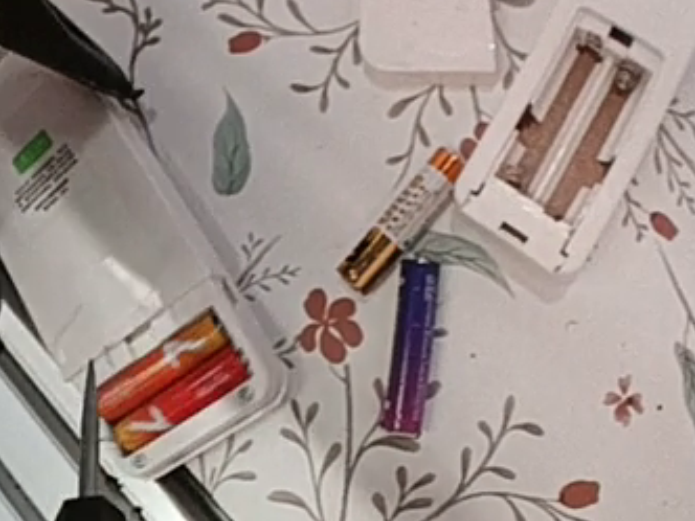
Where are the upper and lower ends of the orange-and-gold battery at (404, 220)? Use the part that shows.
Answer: (458, 155) and (349, 285)
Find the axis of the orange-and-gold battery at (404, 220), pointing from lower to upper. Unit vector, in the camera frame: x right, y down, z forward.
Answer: x=0.65, y=-0.75, z=-0.05
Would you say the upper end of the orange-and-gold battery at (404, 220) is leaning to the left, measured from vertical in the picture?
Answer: no
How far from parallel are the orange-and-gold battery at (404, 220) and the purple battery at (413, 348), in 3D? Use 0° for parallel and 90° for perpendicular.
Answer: 36 degrees
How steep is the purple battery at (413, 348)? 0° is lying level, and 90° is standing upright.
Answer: 1 degree
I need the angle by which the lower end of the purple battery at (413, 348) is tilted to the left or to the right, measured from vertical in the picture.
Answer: 7 degrees to the left
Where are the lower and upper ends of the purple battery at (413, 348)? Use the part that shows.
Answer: (400, 435) and (422, 260)
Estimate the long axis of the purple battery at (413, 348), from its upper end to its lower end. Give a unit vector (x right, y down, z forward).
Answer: x=-0.11, y=0.99, z=-0.10
